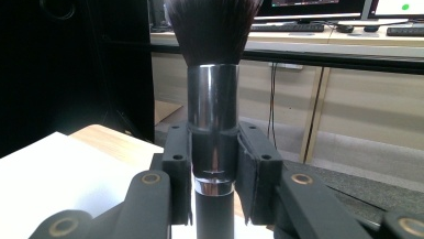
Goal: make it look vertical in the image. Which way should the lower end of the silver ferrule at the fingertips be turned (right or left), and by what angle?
Turn it 2 deg left
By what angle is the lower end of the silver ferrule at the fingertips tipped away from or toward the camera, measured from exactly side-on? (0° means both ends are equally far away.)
10 deg away
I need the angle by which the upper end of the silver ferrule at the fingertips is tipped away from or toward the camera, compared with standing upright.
22 deg away
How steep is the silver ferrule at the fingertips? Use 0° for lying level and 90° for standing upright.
68 deg
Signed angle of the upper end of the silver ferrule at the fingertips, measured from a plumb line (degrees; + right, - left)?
3
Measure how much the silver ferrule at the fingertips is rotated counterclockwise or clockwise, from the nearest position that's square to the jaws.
3 deg counterclockwise
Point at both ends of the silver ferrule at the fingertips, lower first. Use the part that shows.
214,195 and 210,65
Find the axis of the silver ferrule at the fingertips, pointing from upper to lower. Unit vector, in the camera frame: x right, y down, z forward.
[0.03, 0.99, 0.11]
